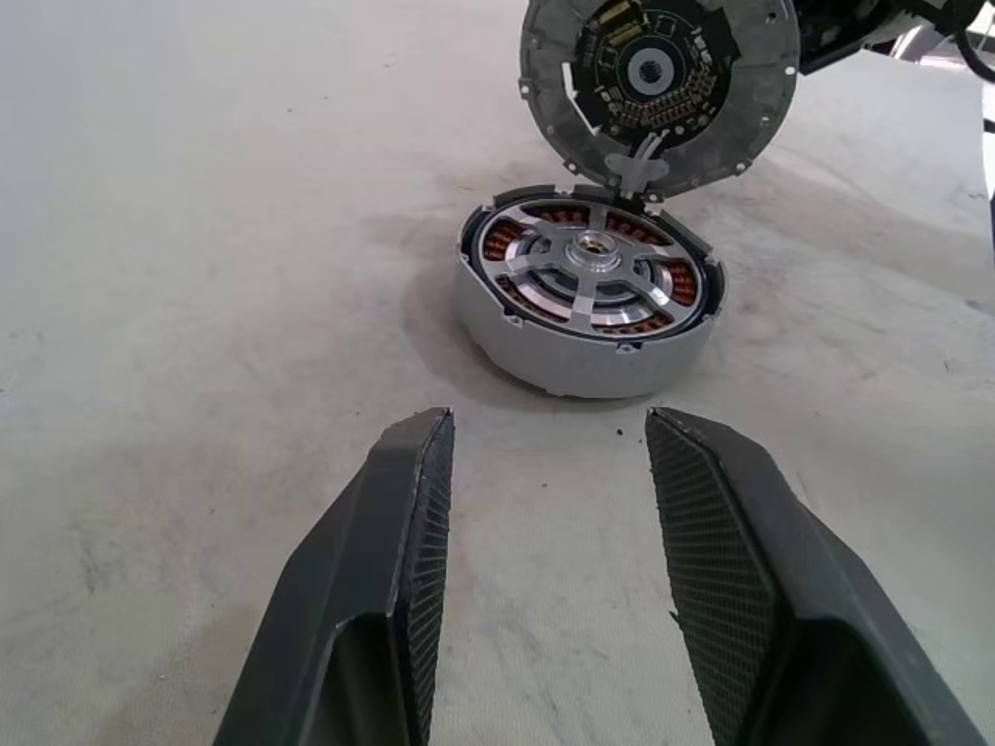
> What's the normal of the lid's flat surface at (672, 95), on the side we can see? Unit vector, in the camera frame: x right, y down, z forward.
[-0.36, 0.57, -0.74]
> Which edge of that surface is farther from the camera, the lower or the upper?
lower
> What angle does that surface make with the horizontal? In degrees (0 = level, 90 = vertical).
86 deg
